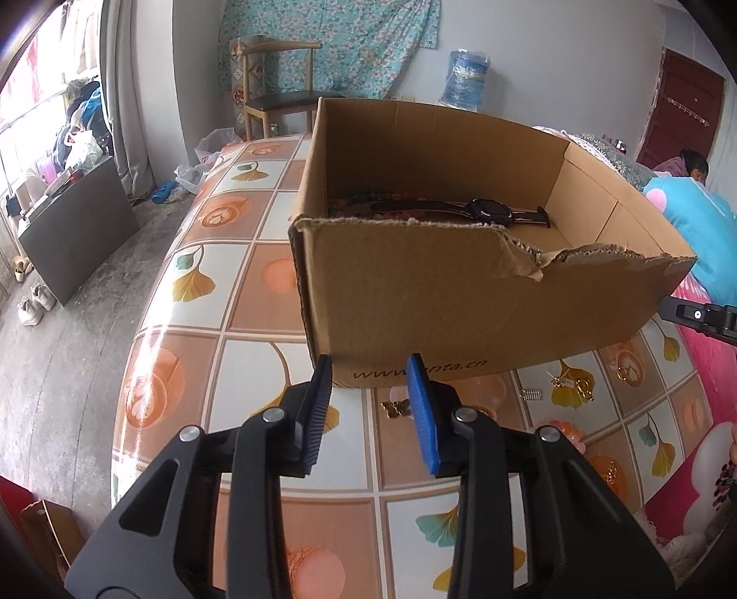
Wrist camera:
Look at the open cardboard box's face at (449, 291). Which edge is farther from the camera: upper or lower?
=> The lower edge.
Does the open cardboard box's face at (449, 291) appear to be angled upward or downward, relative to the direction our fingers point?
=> Downward.
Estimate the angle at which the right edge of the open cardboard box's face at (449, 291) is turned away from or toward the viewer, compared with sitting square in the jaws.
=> 5 degrees away from the viewer.
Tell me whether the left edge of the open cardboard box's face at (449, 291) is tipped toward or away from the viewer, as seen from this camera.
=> Toward the viewer.
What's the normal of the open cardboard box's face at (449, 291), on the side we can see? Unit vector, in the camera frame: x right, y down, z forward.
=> [0.09, 0.77, -0.64]
